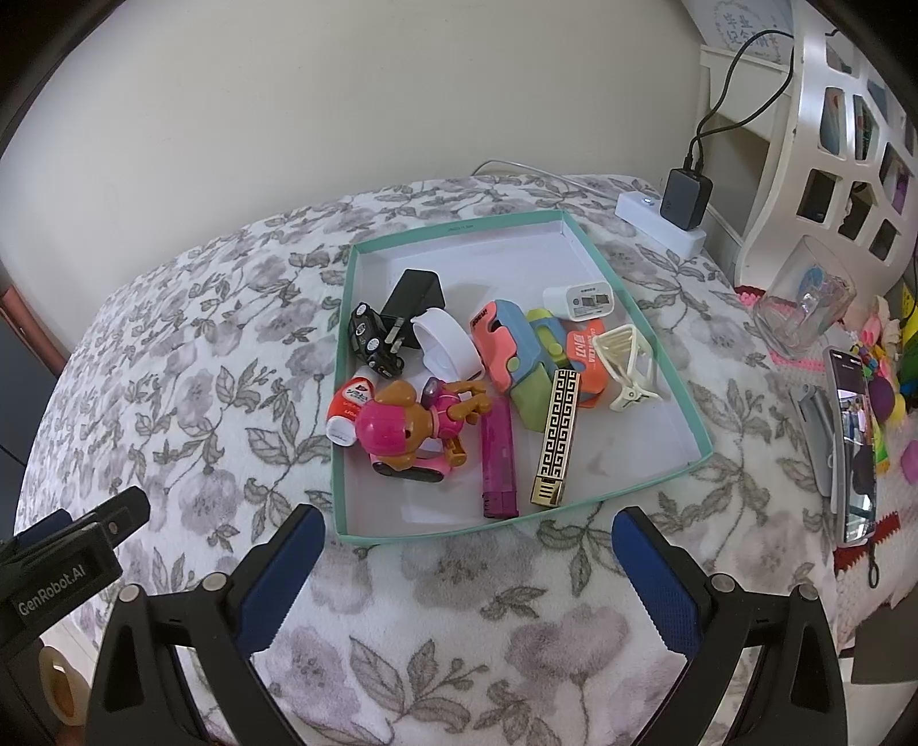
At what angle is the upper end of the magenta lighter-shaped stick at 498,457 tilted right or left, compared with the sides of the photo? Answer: Left by 3°
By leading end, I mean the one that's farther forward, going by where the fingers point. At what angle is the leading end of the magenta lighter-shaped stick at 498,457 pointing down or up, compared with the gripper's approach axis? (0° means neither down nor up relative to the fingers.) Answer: Up by 45°
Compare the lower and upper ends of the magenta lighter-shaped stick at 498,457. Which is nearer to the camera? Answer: Lower
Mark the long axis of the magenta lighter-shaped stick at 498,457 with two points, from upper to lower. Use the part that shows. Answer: 495,396 and 500,519
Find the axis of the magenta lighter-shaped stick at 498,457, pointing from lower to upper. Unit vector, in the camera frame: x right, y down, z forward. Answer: (0.01, -0.82, 0.58)
